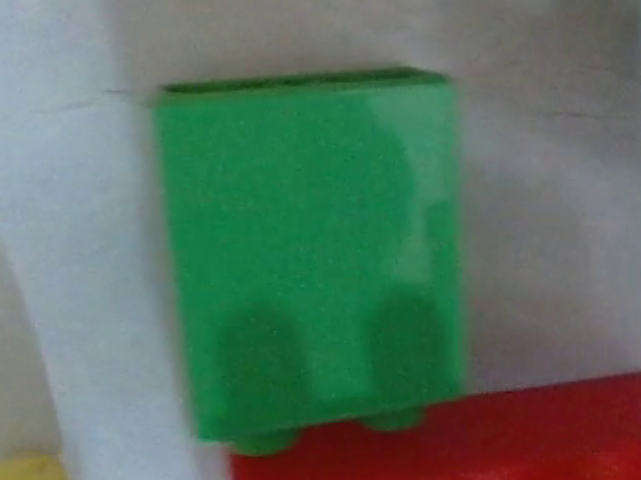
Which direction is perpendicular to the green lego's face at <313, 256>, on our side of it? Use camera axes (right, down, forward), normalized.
x=0.13, y=0.26, z=-0.96
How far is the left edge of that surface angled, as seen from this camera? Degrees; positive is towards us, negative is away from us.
8
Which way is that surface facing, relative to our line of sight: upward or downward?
down
